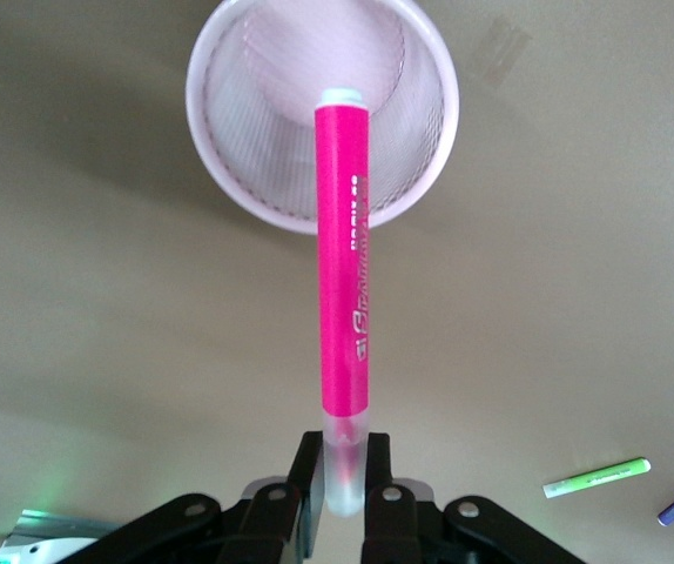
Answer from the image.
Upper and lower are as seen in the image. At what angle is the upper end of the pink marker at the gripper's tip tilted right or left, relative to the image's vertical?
0 degrees.
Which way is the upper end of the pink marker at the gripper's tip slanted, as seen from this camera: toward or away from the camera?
Toward.
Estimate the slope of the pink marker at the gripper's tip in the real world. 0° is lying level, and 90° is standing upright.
26 degrees.
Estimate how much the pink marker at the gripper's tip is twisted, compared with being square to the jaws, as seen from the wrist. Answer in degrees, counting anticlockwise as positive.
-2
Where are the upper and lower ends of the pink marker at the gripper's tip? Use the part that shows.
(343, 88) and (345, 515)
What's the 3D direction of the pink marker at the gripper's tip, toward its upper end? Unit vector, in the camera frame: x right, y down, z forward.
[-0.01, -0.97, -0.26]
